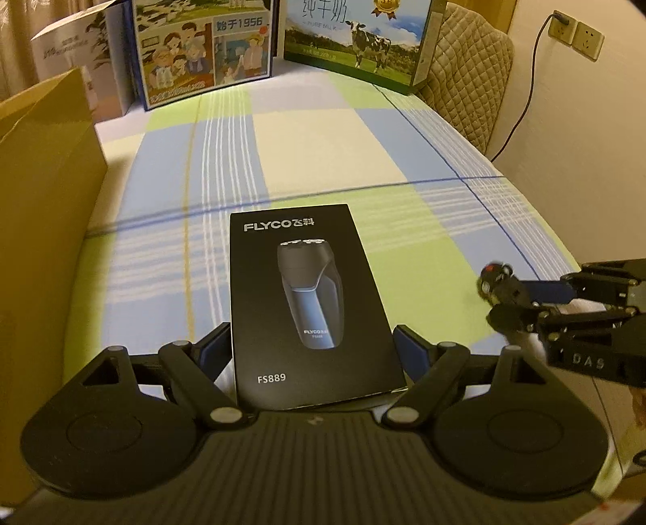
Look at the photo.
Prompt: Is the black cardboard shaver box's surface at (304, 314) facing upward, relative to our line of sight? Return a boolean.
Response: true

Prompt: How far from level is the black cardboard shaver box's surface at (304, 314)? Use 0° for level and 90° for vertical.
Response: 3 degrees

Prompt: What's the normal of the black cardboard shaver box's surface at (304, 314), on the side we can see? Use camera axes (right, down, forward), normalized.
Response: x=0.06, y=-0.57, z=-0.82

